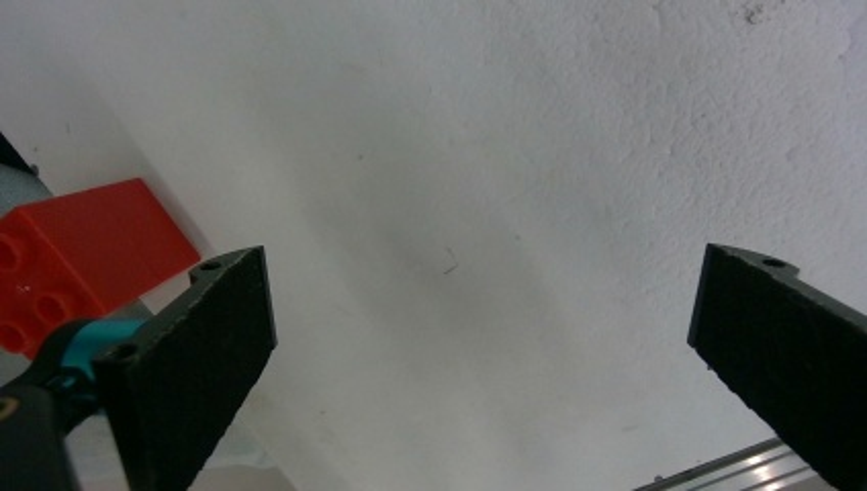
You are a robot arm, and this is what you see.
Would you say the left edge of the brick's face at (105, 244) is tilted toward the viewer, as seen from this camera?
yes

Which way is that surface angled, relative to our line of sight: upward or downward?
up

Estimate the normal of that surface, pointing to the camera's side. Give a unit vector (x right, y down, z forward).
x=0.85, y=-0.44, z=-0.28

